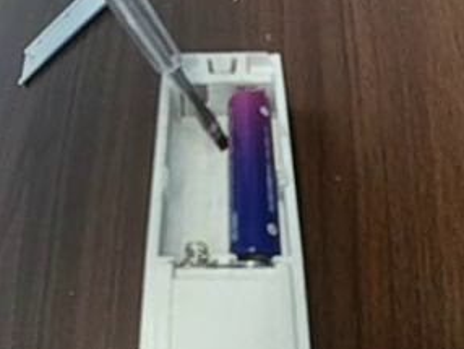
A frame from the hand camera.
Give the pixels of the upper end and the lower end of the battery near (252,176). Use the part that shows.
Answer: (248,89) and (257,262)
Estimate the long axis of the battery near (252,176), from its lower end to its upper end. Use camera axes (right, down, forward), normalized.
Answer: (-0.02, -0.81, 0.58)
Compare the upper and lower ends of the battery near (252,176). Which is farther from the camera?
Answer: upper
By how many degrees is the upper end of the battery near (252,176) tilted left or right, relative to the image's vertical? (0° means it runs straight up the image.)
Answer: left by 3°
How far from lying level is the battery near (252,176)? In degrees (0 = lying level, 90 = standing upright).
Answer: 3°
